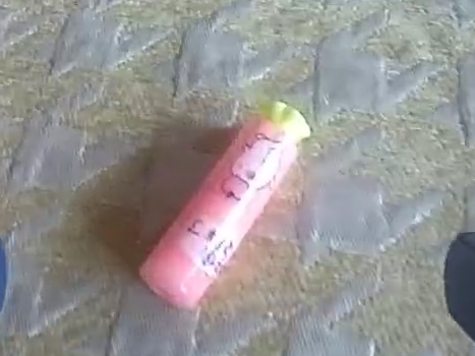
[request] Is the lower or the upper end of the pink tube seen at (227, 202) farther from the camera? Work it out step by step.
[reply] Ends: lower (162, 298); upper (290, 106)
Axis, upper to lower (right, down, forward): (-0.52, 0.78, -0.36)
Result: Upper.
